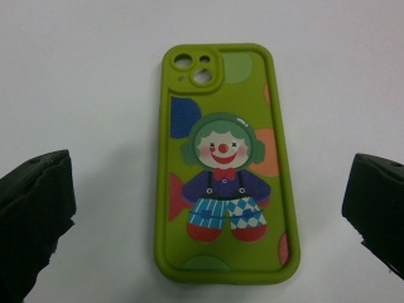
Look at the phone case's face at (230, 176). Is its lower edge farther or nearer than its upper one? nearer
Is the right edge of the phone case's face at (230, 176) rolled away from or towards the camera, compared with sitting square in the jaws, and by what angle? towards by 2 degrees
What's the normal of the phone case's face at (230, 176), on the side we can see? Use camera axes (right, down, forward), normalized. x=0.03, y=-0.37, z=-0.93
